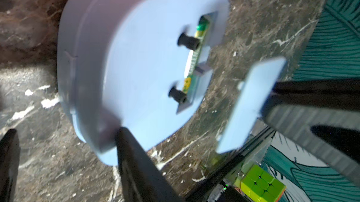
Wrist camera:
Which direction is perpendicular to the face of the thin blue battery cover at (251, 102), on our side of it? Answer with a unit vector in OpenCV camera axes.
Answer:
x=0.56, y=0.66, z=-0.50
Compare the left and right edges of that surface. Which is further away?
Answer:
The right edge
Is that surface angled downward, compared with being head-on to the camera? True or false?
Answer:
True
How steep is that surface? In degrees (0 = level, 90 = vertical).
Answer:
17 deg
